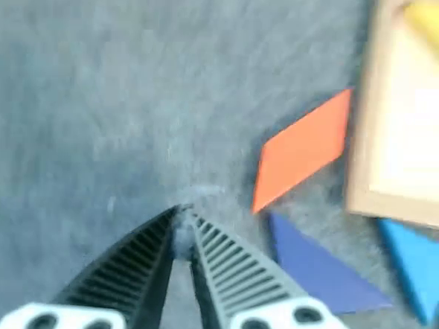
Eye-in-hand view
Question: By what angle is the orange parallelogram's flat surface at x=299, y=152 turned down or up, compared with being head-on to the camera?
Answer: 12° up

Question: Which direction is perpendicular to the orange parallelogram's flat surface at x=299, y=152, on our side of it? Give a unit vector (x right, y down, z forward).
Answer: [0.00, -0.17, -0.99]

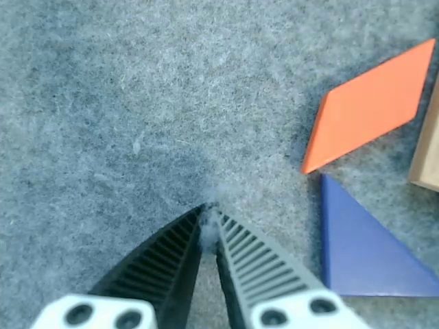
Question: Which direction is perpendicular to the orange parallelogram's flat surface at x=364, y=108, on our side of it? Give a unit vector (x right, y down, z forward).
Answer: [-0.02, -0.05, -1.00]

